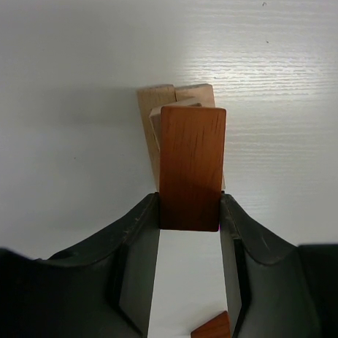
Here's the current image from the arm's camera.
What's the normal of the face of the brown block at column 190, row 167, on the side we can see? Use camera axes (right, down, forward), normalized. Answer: x=-0.11, y=0.24, z=-0.96
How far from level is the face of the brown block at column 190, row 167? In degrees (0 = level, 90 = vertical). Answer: 9 degrees.
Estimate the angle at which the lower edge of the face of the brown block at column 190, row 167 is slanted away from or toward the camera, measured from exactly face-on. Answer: 14 degrees away.
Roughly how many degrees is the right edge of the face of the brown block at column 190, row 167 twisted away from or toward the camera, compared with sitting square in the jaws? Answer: 0 degrees.
